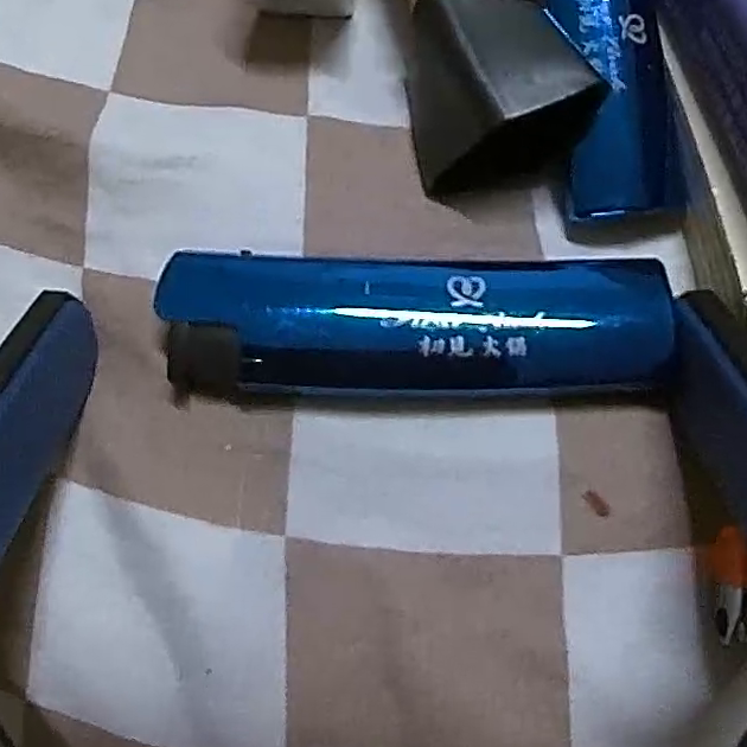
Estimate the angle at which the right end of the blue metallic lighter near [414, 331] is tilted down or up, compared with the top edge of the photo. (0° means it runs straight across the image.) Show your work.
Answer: Ends: right [675, 323]; left [153, 318]
Result: 1° down
